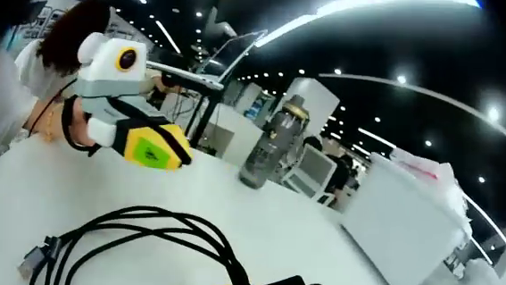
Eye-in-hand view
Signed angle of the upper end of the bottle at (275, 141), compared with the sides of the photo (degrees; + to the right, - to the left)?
35
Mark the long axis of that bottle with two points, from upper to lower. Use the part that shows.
(305, 99) and (246, 184)
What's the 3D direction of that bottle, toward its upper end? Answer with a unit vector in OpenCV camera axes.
[0.55, -0.83, -0.05]
